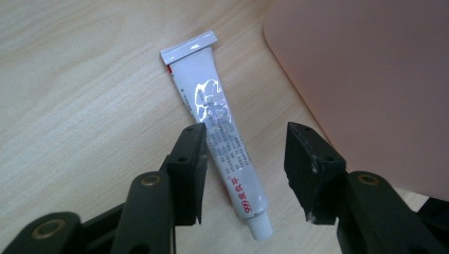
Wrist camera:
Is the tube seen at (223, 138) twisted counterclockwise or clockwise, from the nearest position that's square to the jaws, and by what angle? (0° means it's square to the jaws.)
counterclockwise by 25°

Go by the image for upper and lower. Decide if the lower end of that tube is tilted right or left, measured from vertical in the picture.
right

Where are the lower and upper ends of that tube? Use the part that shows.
(266, 238) and (181, 42)

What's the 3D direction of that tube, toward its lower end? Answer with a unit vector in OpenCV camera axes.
x=0.40, y=0.92, z=-0.03

